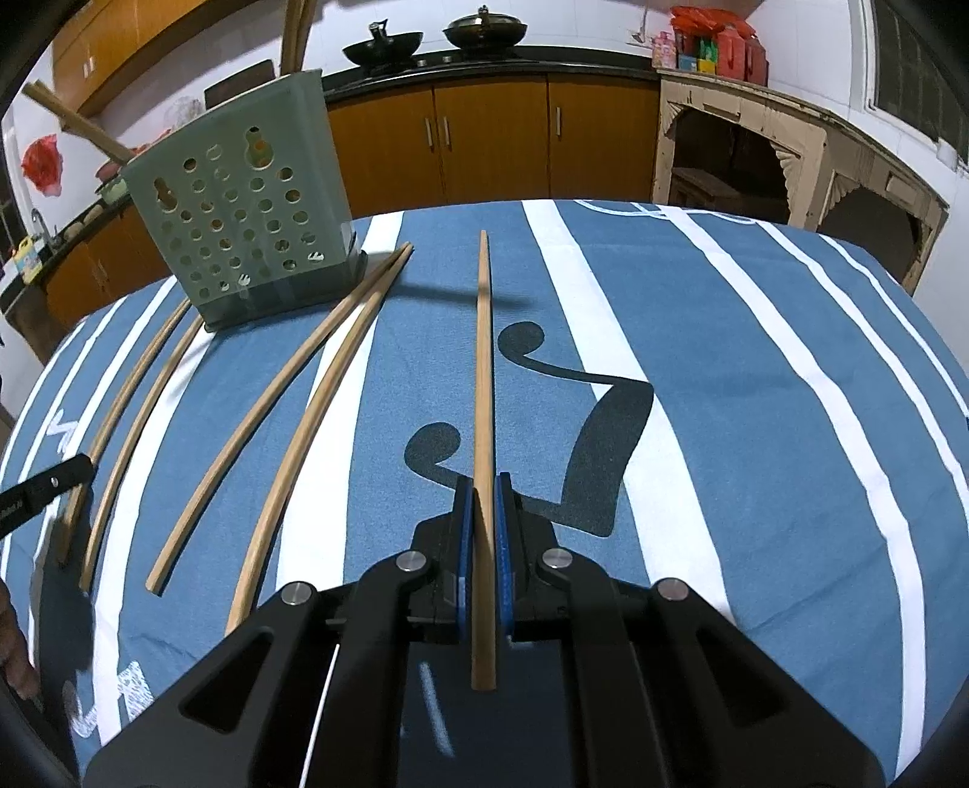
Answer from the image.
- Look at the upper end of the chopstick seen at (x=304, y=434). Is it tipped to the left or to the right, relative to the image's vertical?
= to the right
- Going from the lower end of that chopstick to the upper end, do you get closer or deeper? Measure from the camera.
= deeper
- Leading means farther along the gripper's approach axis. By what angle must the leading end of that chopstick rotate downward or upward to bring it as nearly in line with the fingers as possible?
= turn it 35 degrees downward
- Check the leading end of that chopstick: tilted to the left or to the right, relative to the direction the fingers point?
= to the right
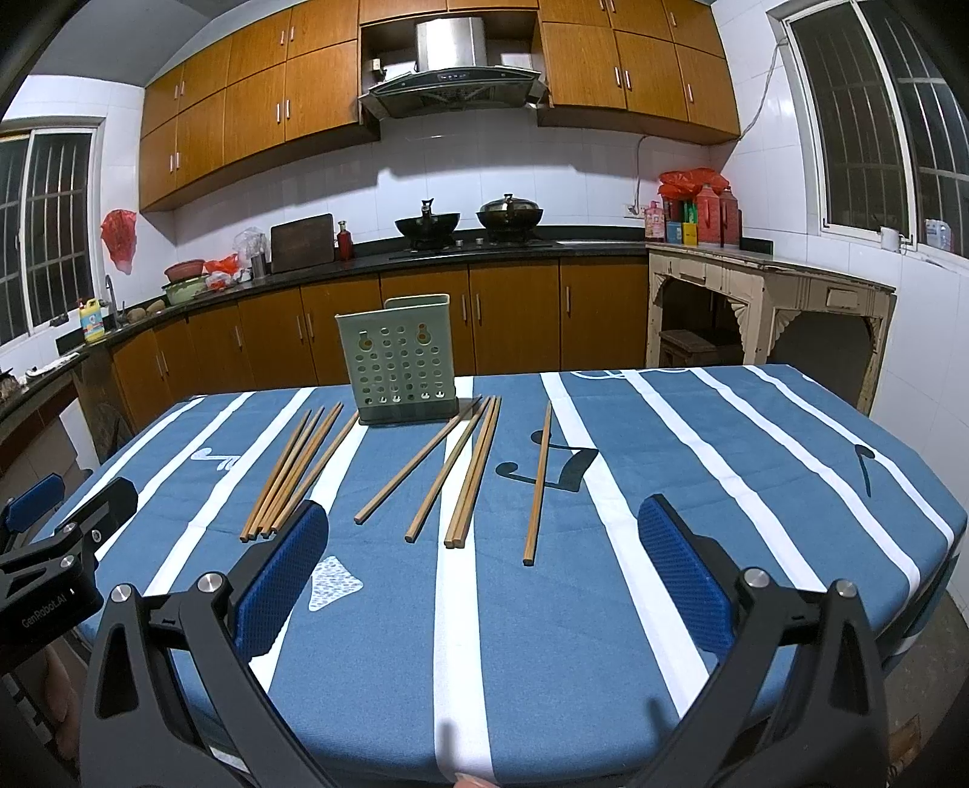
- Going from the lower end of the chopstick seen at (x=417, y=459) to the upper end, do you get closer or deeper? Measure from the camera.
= deeper
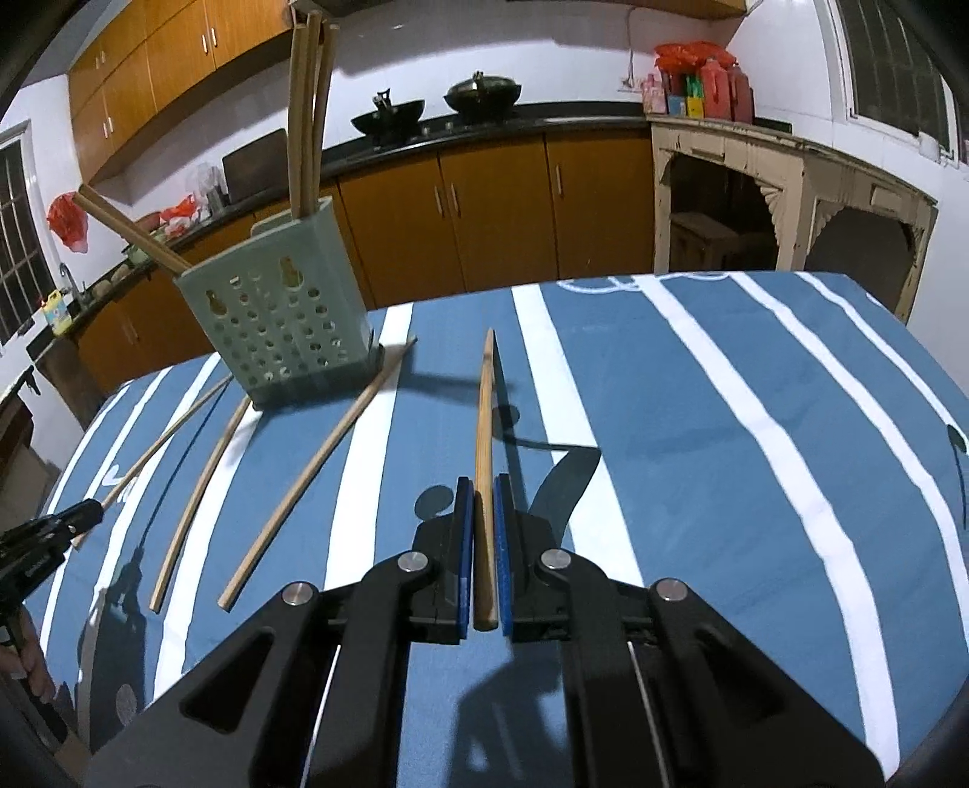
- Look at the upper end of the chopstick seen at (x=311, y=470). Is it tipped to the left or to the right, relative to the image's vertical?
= to the right
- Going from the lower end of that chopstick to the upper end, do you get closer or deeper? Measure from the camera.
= deeper
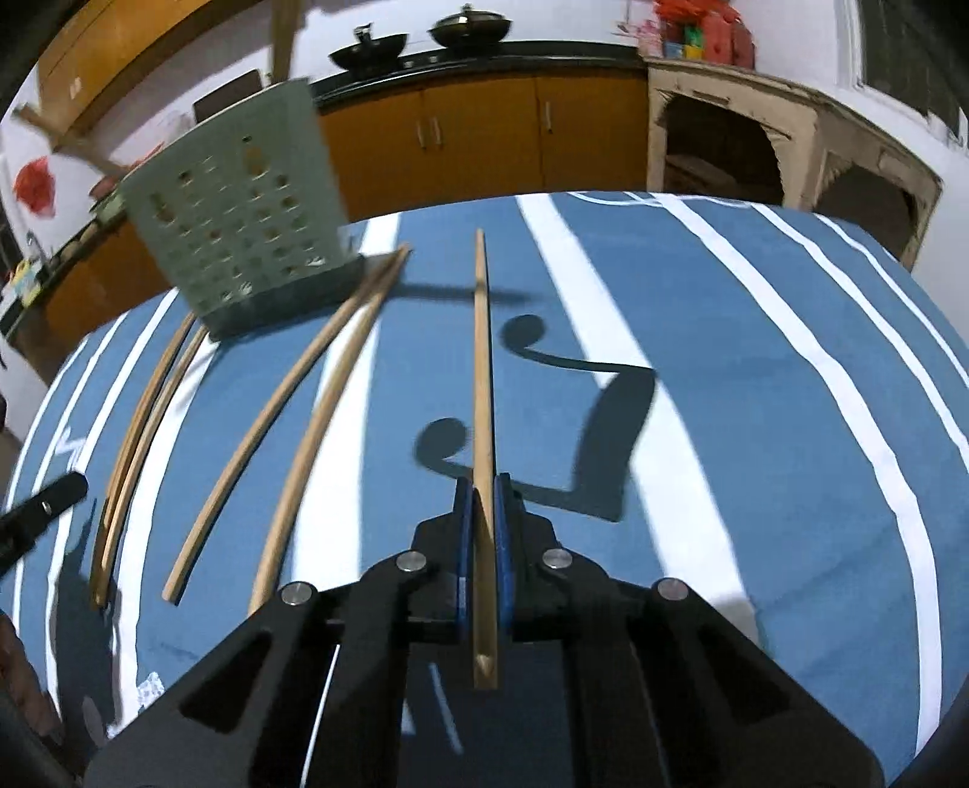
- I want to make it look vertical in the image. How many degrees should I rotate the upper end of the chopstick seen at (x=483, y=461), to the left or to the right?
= turn it 1 degree to the right
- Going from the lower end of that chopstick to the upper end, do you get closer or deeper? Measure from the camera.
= deeper
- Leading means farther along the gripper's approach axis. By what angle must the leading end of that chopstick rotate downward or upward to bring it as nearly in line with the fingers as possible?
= turn it 34 degrees downward
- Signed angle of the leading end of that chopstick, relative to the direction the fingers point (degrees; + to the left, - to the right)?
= 1
